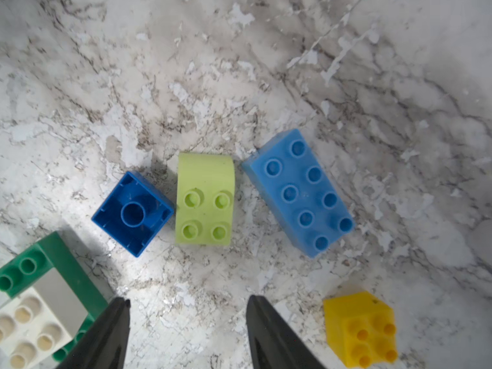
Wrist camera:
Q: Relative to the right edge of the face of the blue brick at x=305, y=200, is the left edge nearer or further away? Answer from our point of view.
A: Nearer.
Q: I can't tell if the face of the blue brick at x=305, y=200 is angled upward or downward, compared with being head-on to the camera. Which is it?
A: Downward.
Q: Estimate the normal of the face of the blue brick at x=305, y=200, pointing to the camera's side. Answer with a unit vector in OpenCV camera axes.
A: x=0.31, y=0.08, z=-0.95
